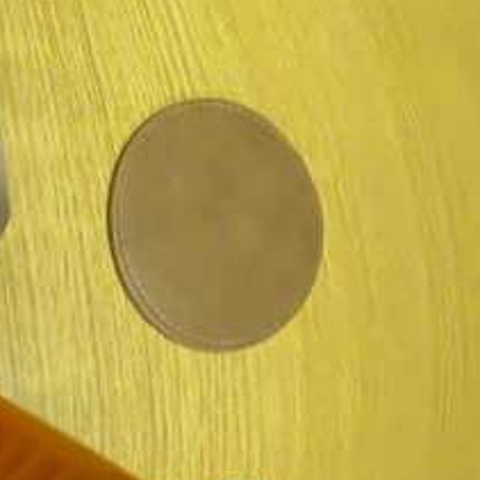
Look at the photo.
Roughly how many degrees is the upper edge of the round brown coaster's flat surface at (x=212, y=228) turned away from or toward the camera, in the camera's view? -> Away by 12 degrees.
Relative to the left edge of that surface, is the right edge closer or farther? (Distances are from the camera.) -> Farther.
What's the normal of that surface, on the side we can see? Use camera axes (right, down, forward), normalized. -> x=0.62, y=-0.16, z=-0.77
